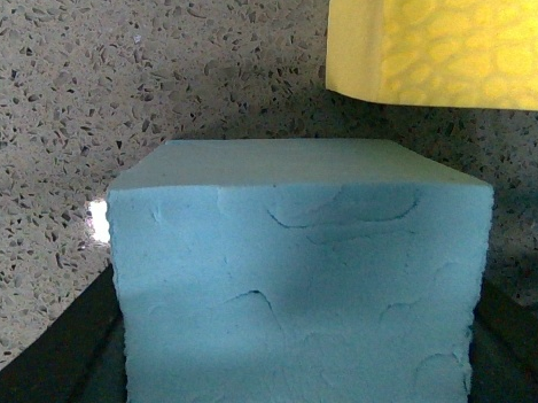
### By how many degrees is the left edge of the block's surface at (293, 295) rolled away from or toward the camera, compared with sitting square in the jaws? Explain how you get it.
Normal (right, down, forward): (0.09, 0.31, -0.95)
Line between the fingertips: (1.00, 0.01, 0.09)
Result: 0 degrees.

